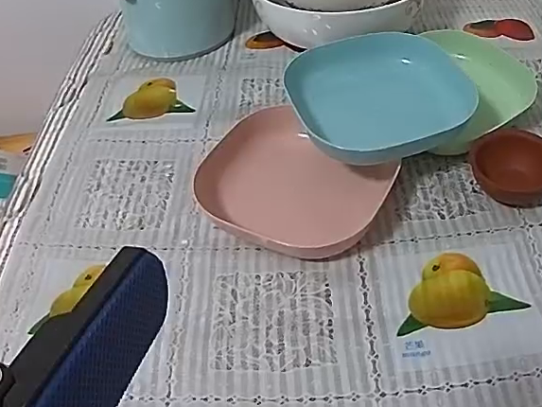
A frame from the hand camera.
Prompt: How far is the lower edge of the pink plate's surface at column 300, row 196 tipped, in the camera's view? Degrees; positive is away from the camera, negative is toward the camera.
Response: -42

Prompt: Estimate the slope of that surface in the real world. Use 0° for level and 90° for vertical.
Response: 4 degrees

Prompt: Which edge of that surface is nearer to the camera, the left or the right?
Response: right

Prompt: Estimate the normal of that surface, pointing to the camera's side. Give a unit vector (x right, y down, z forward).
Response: (-0.18, -0.66, -0.73)

